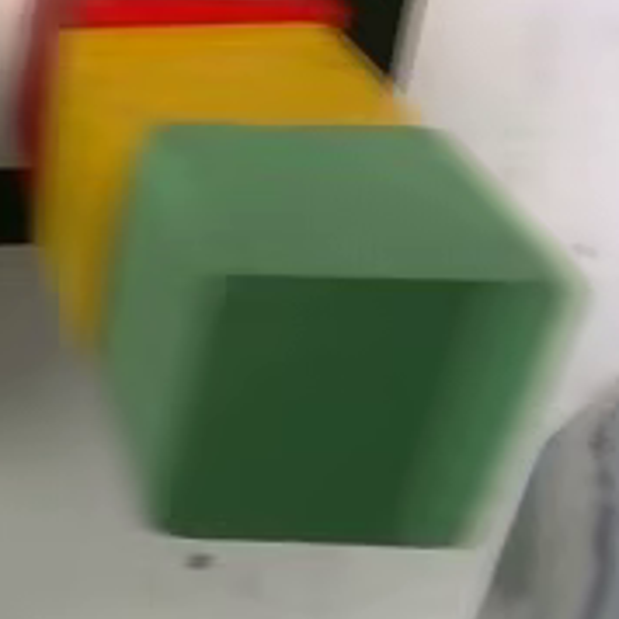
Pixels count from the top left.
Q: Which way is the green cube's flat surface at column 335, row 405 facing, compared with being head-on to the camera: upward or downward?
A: down
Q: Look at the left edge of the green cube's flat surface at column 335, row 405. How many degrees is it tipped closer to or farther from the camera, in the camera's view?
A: closer by 16°
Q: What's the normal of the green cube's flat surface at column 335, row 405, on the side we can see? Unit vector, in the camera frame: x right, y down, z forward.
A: (0.22, 0.53, -0.82)
